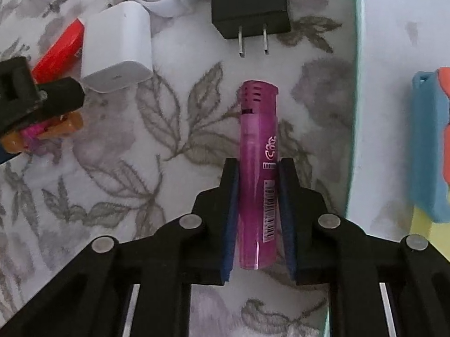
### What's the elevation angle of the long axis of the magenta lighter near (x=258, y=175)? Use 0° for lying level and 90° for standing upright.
4°

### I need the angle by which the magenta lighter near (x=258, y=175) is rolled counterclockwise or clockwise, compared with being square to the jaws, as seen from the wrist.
clockwise by 1°

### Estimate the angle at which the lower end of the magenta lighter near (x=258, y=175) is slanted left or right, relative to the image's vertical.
left by 1°

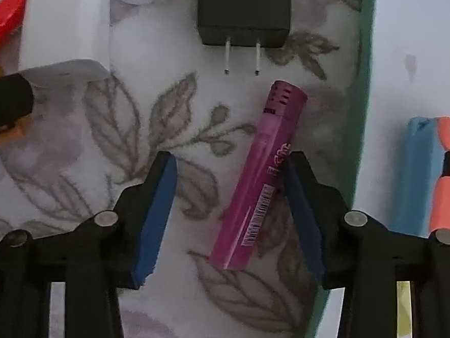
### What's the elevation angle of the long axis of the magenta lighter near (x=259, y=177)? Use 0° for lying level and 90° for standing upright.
0°

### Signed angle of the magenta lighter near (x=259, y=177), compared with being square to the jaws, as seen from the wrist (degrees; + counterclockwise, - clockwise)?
-22

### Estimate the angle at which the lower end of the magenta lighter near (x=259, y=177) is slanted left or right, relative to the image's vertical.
left by 20°

